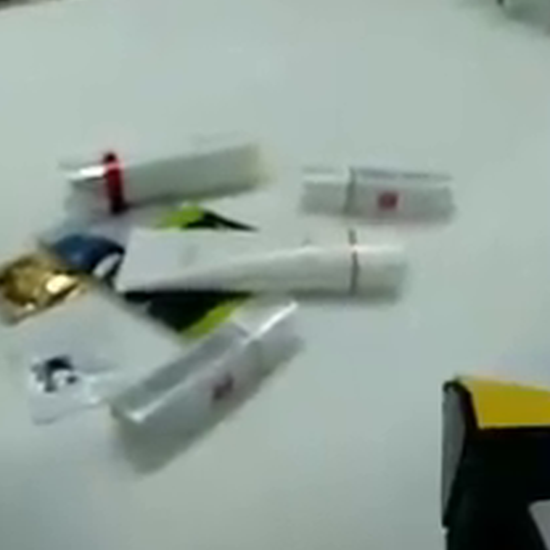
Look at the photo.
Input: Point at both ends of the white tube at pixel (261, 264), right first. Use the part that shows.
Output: (403, 267) and (118, 255)
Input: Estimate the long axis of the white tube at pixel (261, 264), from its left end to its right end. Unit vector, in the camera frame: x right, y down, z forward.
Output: x=1.00, y=0.05, z=-0.04
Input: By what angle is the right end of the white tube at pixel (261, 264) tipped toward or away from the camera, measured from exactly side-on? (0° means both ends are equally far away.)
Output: Toward the camera by 4°
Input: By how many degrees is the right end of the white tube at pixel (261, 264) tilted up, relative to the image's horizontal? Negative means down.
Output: -2
